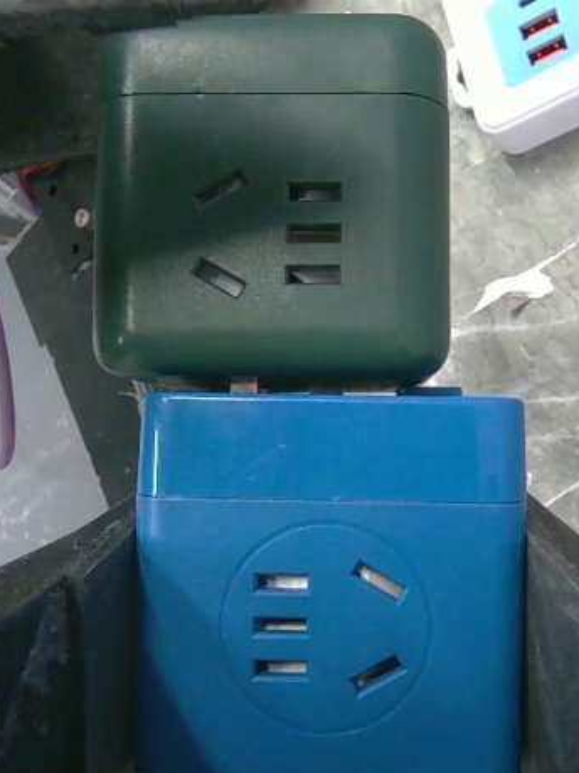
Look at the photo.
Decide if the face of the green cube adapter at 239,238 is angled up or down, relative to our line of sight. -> up
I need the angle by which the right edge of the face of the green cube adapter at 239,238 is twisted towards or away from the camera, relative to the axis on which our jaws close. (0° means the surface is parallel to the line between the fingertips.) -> towards by 2 degrees
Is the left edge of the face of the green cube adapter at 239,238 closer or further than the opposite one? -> further
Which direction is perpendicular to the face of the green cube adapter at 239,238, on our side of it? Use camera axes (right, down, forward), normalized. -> x=-0.15, y=-0.07, z=-0.99
